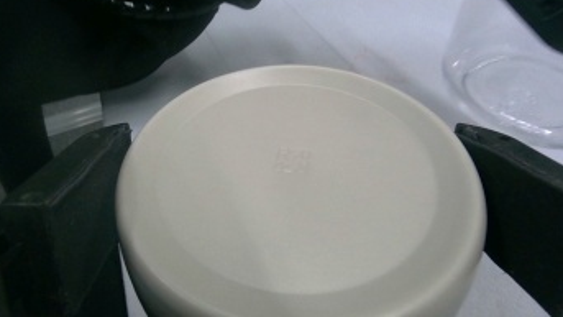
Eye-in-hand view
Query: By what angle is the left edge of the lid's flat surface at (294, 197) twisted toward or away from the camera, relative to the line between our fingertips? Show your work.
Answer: Normal (right, down, forward): [0.01, -0.62, -0.79]
Line between the fingertips: [1.00, 0.00, 0.07]
Result: 3 deg away from the camera
